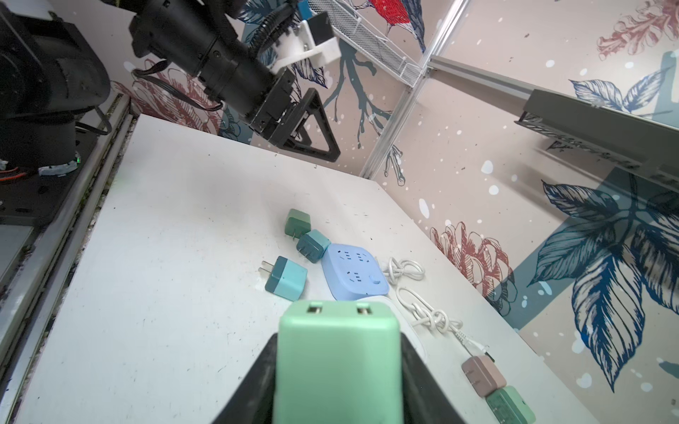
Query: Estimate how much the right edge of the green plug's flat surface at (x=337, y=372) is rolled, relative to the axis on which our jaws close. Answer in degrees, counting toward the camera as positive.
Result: 0
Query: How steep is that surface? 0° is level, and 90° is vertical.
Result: 55°
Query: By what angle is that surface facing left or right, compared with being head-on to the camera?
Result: 0°
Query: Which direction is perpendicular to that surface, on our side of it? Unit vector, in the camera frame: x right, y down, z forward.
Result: x=0.01, y=-0.20, z=-0.98
